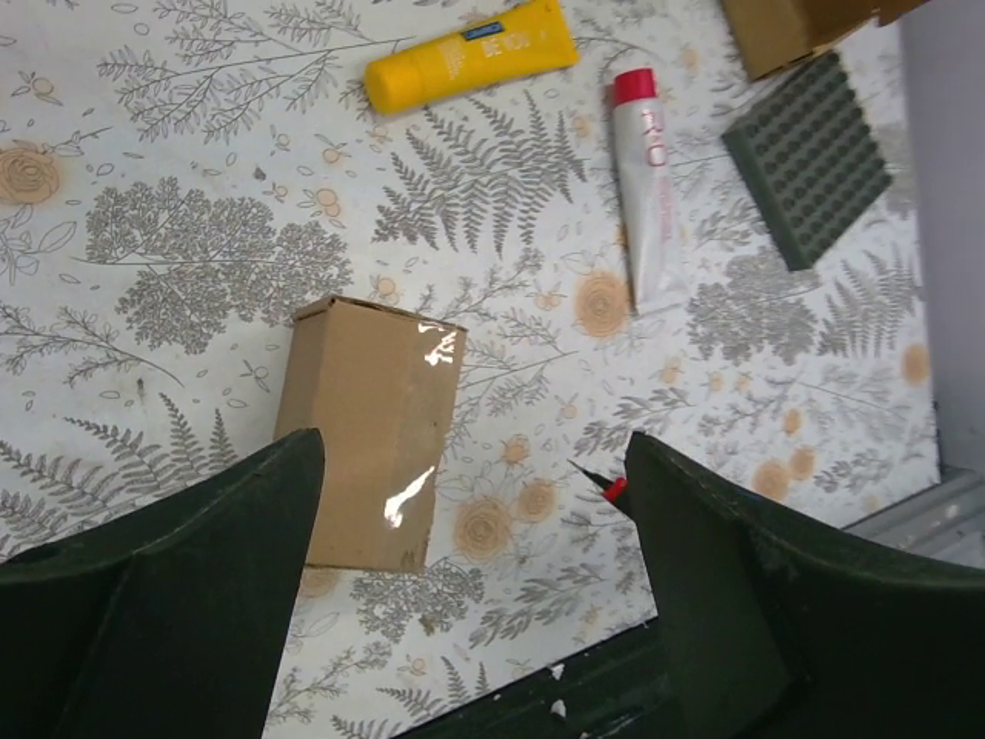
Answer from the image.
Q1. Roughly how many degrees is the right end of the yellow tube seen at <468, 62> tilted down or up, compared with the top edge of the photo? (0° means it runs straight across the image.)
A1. up by 16°

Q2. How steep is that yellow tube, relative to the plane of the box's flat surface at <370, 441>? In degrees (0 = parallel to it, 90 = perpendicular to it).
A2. 8°

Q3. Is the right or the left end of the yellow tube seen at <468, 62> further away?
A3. the right end

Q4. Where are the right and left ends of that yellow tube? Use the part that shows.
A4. <574, 31> and <366, 92>

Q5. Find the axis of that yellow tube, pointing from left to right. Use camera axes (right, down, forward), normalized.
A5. [0.74, -0.46, 0.49]

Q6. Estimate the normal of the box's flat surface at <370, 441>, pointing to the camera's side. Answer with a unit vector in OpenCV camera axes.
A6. [0.42, 0.01, -0.91]

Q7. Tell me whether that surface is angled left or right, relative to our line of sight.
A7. right

